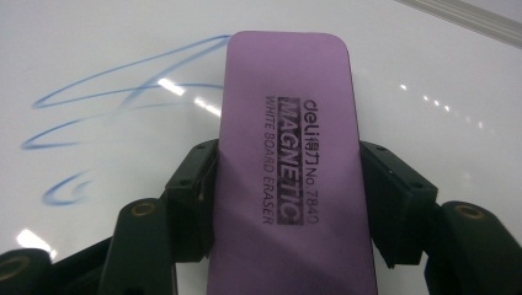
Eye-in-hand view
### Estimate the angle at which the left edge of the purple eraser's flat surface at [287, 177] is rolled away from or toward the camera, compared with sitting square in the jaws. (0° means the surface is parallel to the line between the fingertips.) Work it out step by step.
Normal (right, down, forward): (0.01, -0.30, -0.95)
Line between the fingertips: (1.00, 0.01, 0.01)
Result: 0°

